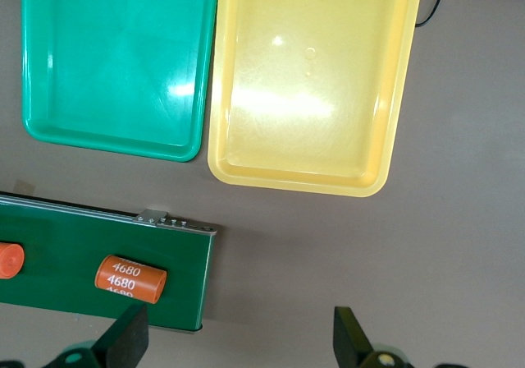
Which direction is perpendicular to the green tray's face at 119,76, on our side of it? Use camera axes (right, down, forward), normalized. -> (0.01, 0.15, -0.99)
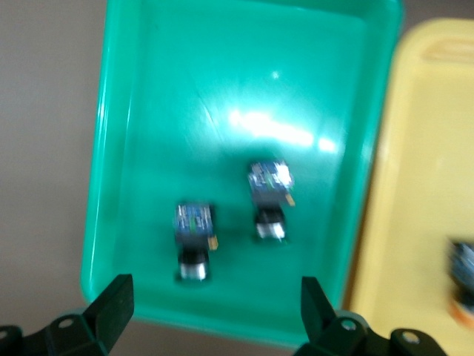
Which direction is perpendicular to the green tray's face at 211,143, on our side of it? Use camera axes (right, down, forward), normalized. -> (-0.06, 0.11, -0.99)
